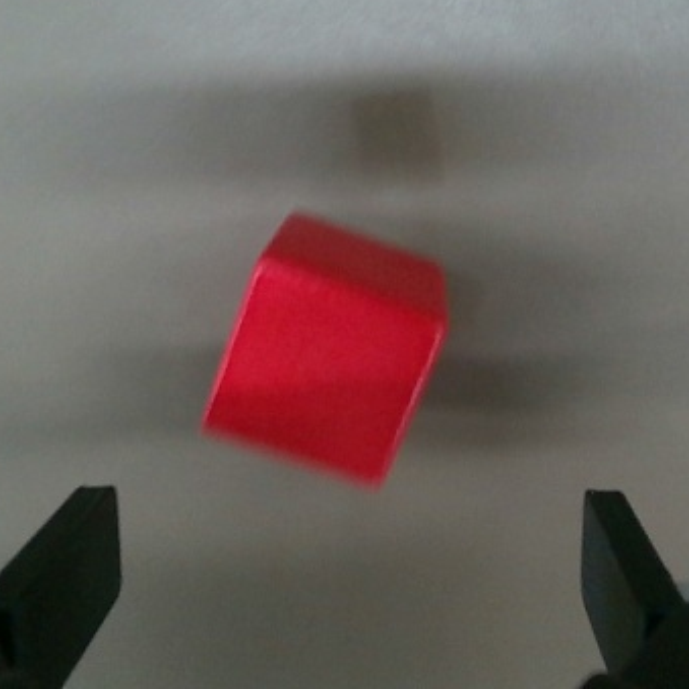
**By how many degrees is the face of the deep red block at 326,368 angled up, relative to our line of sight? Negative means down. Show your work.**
Normal (right, down, forward): (-0.07, 0.37, -0.92)
Result: -24

